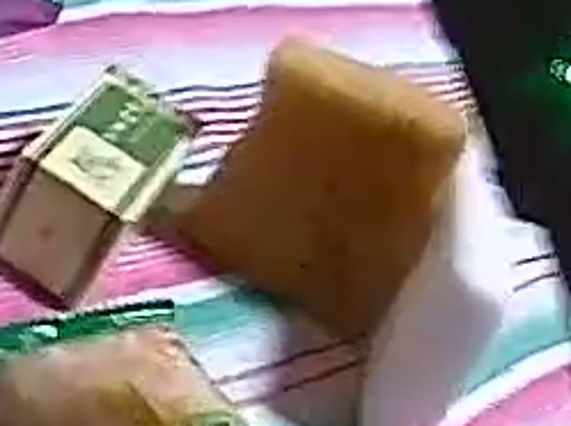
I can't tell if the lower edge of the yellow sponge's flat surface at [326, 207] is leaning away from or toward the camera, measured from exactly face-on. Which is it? Away from the camera.
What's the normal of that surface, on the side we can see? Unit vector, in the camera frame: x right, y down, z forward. [-0.15, 0.48, -0.87]
